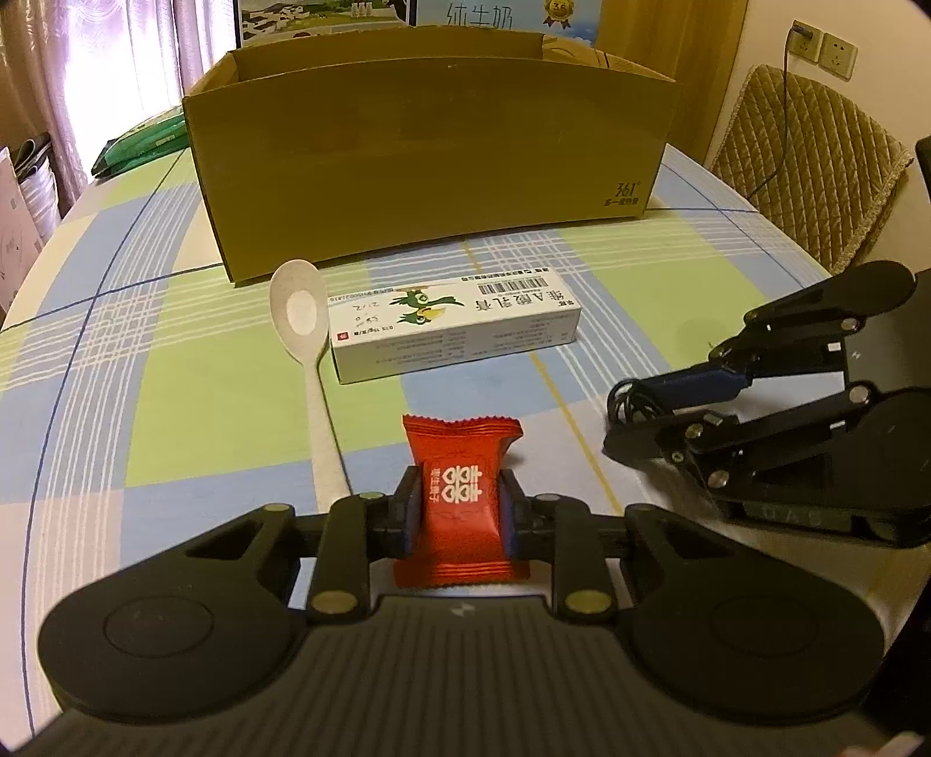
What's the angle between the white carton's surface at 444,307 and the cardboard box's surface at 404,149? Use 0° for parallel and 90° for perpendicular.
88 deg
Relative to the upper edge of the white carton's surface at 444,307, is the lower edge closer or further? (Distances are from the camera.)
closer
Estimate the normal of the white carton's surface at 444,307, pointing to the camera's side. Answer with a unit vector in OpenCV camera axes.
x=0.06, y=-0.64, z=-0.76
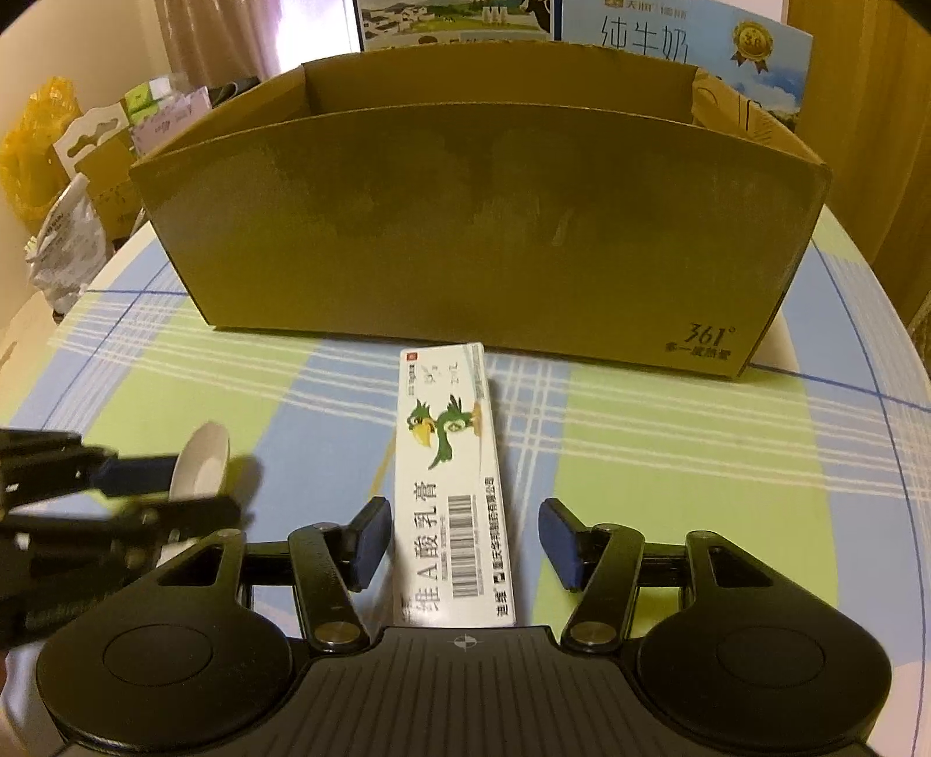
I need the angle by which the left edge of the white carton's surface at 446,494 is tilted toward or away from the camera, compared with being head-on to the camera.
away by 6 deg
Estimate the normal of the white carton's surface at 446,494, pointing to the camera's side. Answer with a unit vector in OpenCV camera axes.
x=-0.06, y=-0.69, z=-0.73
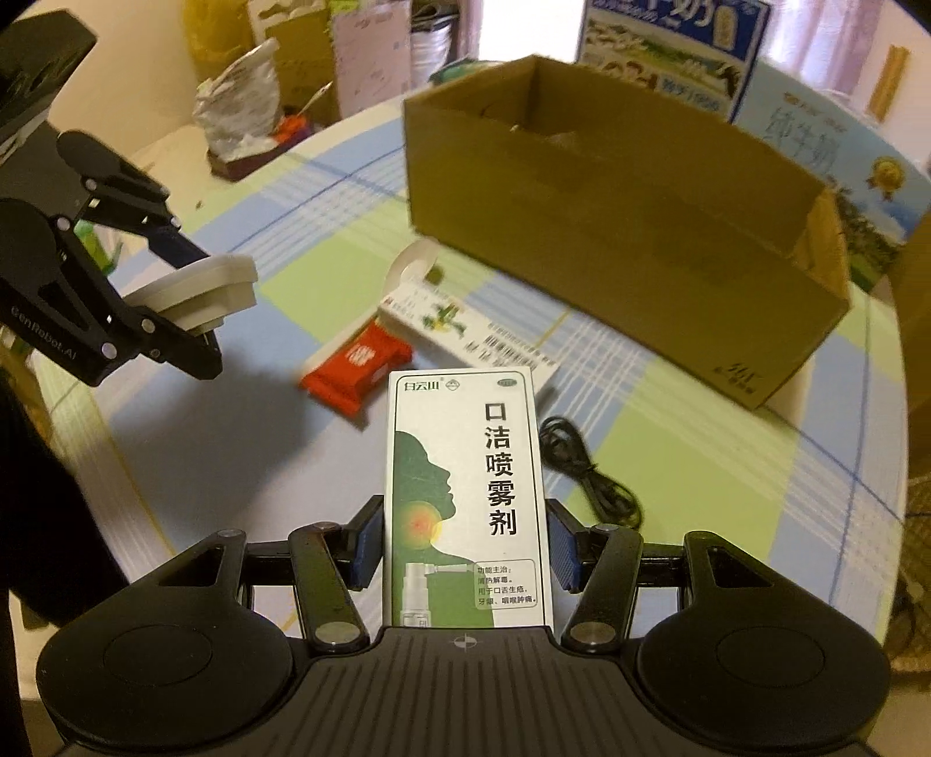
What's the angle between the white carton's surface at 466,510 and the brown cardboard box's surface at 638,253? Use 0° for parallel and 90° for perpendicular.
86 deg
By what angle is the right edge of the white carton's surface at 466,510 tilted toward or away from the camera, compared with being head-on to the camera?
toward by 2 deg
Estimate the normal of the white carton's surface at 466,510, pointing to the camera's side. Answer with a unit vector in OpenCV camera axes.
x=-0.03, y=-0.50, z=-0.86
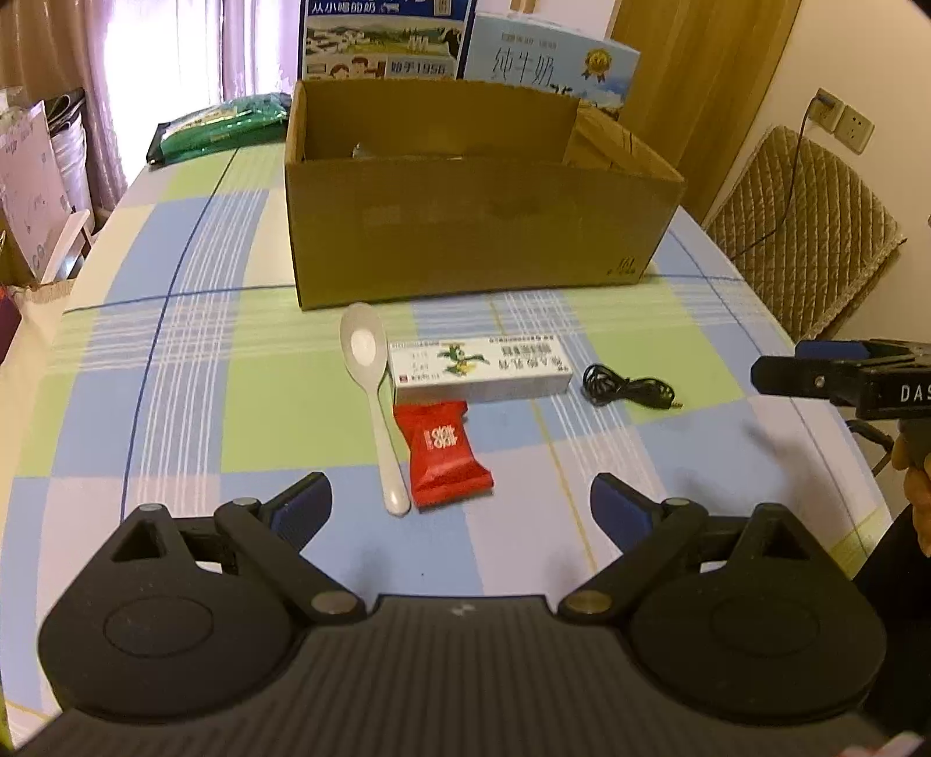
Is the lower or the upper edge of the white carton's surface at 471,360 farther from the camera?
upper
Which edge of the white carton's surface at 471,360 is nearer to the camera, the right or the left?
left
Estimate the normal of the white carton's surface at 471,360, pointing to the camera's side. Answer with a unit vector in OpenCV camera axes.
x=0.17, y=-0.60, z=-0.78
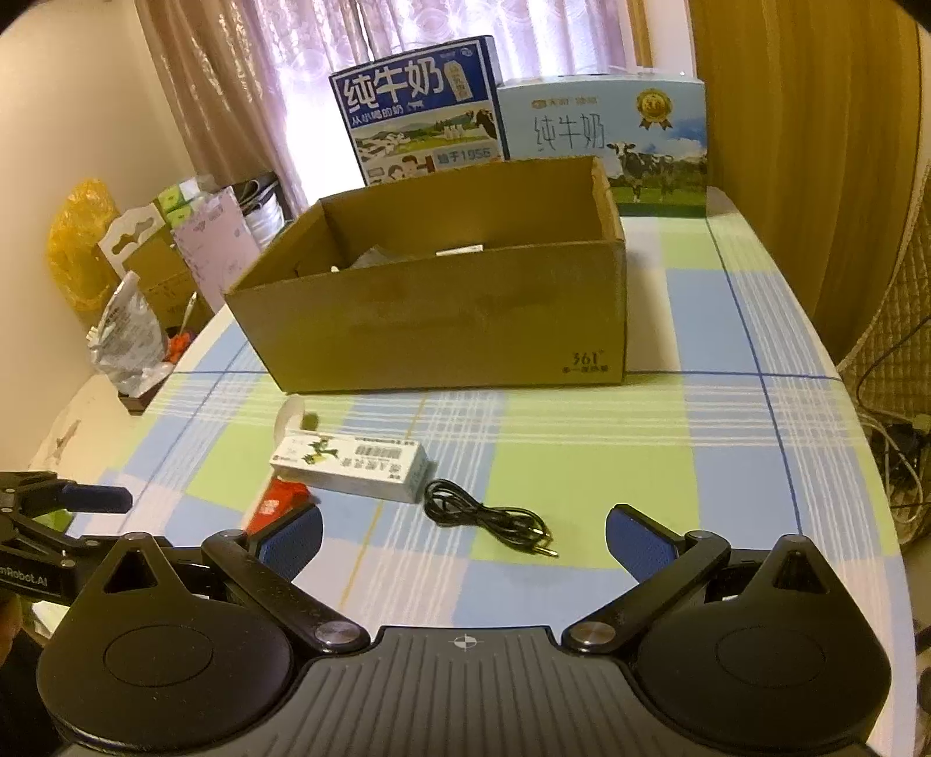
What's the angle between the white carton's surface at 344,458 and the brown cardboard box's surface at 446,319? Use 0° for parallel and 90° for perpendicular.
87 deg
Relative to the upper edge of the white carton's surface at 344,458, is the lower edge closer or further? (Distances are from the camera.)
closer
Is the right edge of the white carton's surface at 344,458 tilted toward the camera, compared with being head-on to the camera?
yes
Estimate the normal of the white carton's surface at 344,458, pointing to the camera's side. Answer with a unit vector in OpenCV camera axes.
x=-0.20, y=-0.74, z=-0.65
